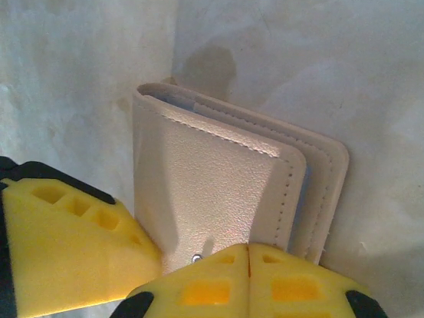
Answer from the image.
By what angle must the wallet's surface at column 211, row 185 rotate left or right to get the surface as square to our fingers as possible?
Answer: Turn it right by 33 degrees
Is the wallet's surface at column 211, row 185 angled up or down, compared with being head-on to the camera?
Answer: Down
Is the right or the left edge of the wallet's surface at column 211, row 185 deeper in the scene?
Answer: Left
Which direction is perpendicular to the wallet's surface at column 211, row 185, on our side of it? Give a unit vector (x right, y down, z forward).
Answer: [-0.62, 0.25, -0.75]
